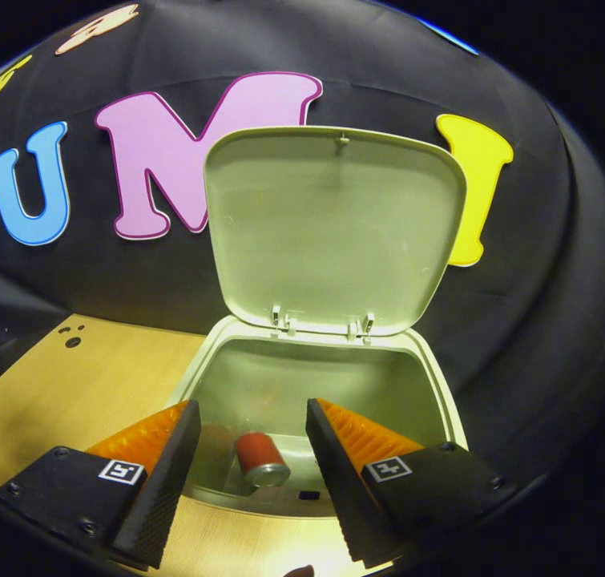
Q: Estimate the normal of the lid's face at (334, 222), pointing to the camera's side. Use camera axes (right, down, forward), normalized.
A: (-0.08, 0.58, -0.81)
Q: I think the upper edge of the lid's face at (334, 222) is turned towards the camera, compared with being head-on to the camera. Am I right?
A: yes
